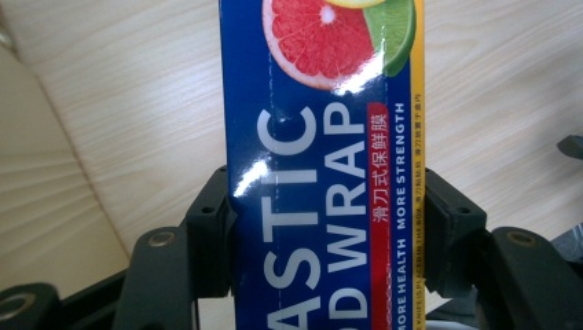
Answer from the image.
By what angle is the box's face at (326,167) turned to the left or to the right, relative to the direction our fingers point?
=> 2 degrees to the right
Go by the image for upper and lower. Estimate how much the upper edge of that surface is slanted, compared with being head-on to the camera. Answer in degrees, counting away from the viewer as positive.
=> -3
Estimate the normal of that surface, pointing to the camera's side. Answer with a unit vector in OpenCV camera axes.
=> [0.02, 0.04, -1.00]
